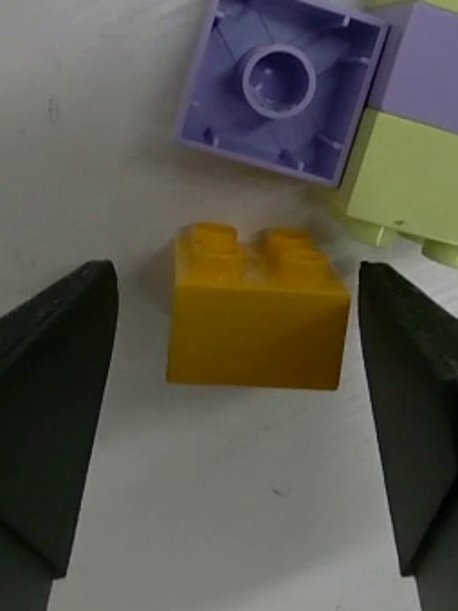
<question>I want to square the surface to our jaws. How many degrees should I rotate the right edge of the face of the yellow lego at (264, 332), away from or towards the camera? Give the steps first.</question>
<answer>Normal (right, down, forward): [0.08, 0.33, -0.94]
Line between the fingertips: [1.00, 0.00, -0.05]
Result: turn it towards the camera by 7 deg</answer>
